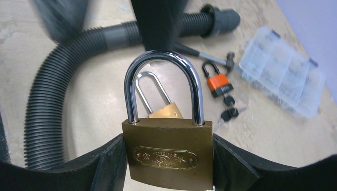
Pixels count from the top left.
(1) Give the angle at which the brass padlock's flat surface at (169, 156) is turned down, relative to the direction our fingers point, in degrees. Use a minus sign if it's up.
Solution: -30
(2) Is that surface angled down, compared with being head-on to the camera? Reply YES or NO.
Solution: YES
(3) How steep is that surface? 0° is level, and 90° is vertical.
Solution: 39 degrees.
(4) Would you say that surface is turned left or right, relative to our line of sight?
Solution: Left.
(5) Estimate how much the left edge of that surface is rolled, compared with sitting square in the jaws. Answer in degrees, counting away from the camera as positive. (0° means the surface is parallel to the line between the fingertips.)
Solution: 14
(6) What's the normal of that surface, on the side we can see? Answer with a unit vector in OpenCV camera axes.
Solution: (-0.24, 0.19, -0.95)
